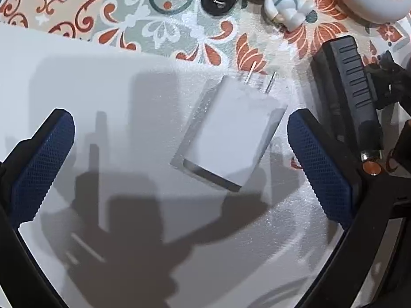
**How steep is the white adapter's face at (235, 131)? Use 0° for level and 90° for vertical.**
3°.

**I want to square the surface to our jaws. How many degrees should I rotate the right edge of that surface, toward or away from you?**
Turn it 8° away from me.

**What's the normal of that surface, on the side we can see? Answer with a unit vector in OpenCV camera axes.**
[-0.04, 0.12, -0.99]

